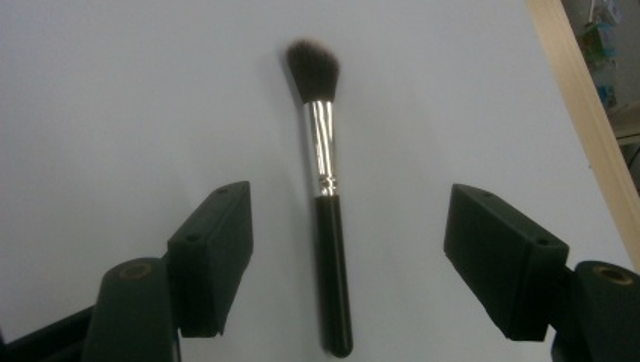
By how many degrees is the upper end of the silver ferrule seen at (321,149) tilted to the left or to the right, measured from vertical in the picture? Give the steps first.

Ends: upper (316,101); lower (327,196)
Result: left by 6°

